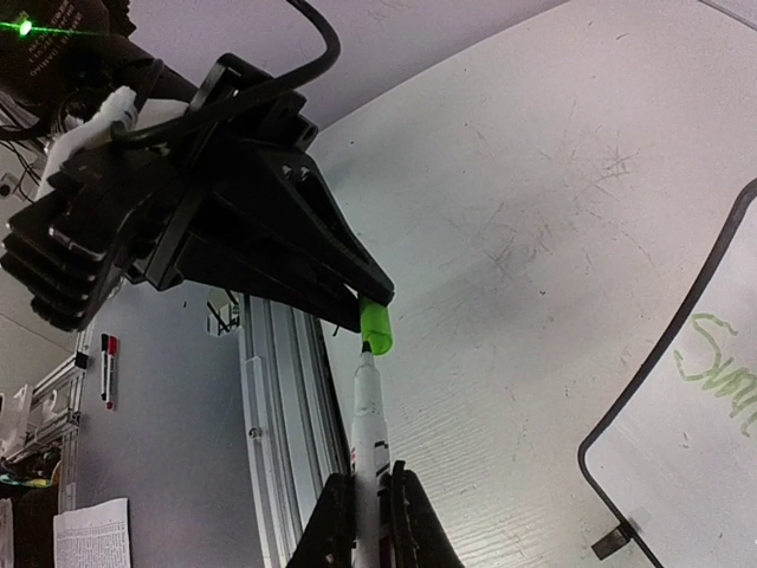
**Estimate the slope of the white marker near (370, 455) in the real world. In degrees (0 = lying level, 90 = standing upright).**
27 deg

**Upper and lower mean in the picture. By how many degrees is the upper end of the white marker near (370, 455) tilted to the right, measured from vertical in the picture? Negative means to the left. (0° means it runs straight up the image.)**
-1

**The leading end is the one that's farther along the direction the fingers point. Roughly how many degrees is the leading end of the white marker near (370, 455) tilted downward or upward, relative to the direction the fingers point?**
up by 1 deg

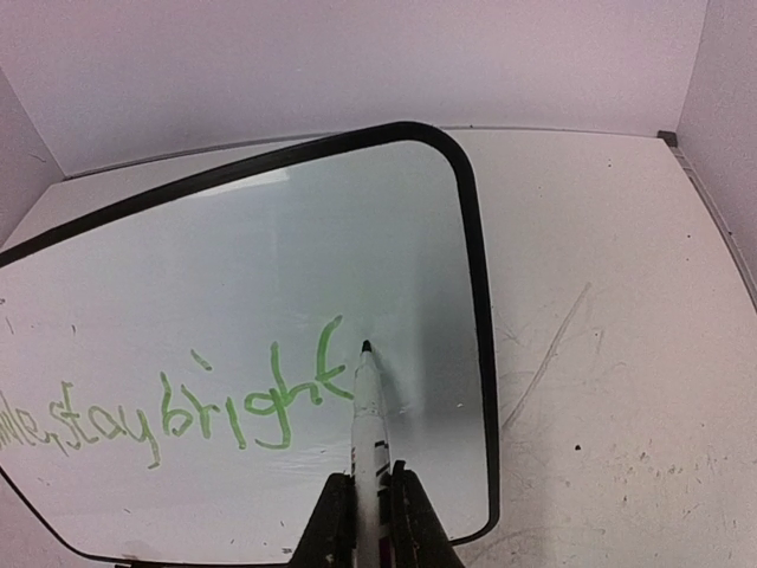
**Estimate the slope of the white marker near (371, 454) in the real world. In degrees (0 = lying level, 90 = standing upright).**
32 deg

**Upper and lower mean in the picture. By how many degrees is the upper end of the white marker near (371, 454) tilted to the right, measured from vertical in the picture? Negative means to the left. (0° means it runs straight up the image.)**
-1

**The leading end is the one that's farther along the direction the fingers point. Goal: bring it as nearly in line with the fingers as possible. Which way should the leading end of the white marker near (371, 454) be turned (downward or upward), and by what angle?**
turn it up by 8 deg

